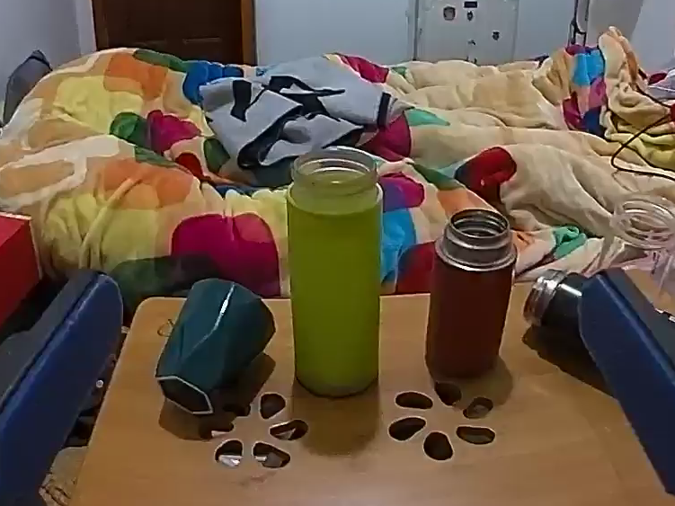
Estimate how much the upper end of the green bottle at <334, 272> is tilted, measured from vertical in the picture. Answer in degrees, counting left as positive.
-1
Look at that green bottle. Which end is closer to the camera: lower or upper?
the upper end
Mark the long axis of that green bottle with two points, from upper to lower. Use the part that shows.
<336, 147> and <332, 396>
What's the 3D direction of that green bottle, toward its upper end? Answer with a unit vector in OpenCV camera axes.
x=0.02, y=-0.86, z=-0.51
